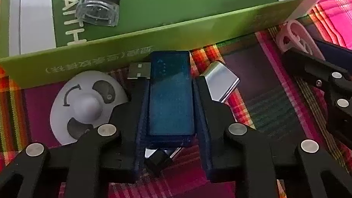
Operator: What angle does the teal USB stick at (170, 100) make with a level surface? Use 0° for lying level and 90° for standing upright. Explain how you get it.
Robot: Ends: upper (171, 50); lower (170, 149)
Axis, lower to upper (right, down, forward): x=0.00, y=-0.87, z=0.48
Up: x=0.21, y=-0.31, z=-0.93
Result: 10 degrees.
